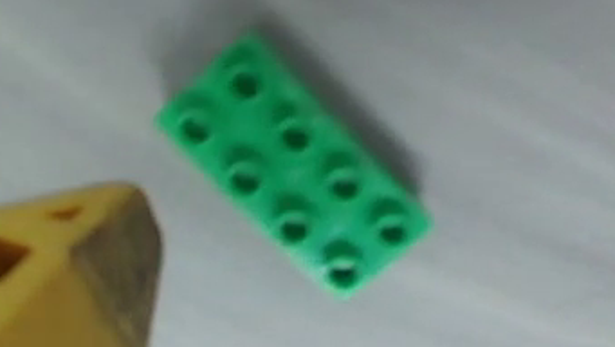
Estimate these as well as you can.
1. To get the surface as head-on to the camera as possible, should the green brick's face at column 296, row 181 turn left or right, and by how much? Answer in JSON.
{"turn": "left", "degrees": 4}
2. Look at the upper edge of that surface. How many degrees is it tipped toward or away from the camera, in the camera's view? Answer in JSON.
{"direction": "toward", "degrees": 16}
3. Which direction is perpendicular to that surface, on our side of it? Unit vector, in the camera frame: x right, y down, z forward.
(0.08, 0.26, -0.96)
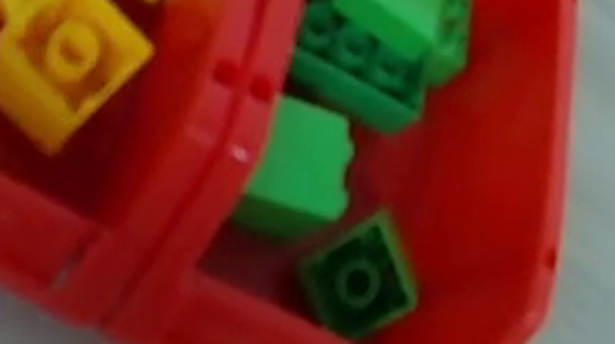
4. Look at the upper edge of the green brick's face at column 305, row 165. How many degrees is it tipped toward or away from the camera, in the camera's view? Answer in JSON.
{"direction": "away", "degrees": 15}
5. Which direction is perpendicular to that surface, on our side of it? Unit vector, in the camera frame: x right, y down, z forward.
(0.51, -0.22, -0.83)
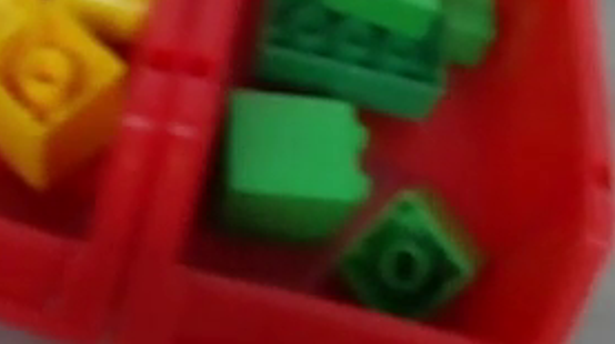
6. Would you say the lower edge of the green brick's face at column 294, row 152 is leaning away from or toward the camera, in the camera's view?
Toward.
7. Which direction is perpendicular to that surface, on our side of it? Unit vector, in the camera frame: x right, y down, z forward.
(0.26, -0.44, -0.86)
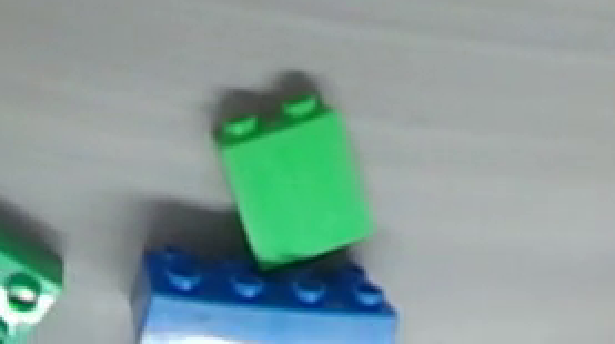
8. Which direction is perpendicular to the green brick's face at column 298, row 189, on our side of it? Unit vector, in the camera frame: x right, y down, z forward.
(0.22, 0.25, -0.94)
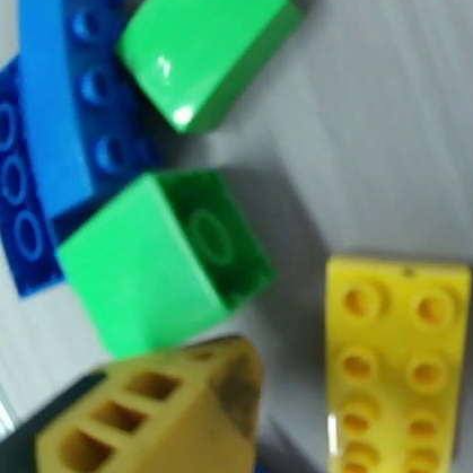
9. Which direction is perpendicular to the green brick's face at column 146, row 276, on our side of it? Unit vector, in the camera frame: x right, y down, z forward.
(-0.40, 0.20, -0.89)
